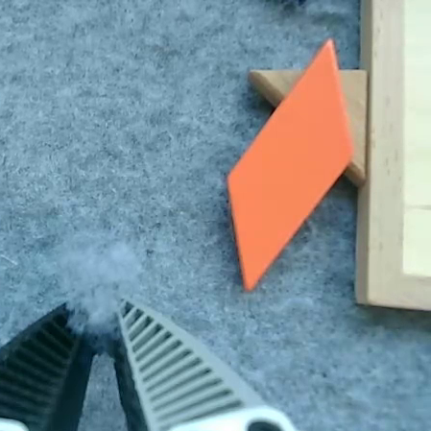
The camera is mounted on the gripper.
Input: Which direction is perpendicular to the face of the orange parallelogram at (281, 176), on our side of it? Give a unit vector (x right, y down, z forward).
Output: x=-0.09, y=-0.05, z=-0.99
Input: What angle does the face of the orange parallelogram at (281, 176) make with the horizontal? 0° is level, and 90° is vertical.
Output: 14°.
